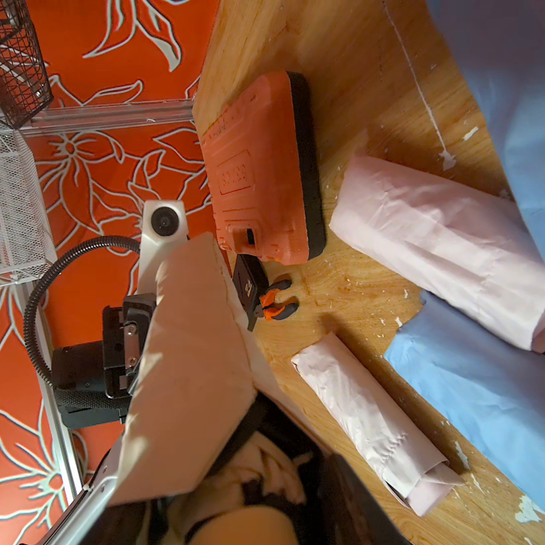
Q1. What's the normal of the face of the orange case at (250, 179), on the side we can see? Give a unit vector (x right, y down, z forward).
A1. (-0.88, 0.23, -0.42)

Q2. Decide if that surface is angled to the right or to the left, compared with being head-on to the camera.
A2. To the left

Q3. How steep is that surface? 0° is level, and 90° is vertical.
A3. 1 deg

